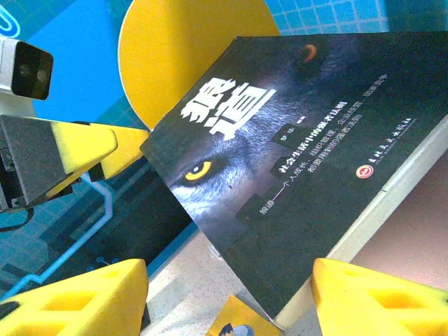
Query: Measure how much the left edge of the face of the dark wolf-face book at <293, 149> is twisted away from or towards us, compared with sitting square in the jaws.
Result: away from us by 34 deg
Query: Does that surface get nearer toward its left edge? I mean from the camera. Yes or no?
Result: no
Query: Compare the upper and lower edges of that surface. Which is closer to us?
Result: the lower edge
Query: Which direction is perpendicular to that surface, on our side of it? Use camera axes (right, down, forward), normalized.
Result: [-0.57, -0.58, -0.58]
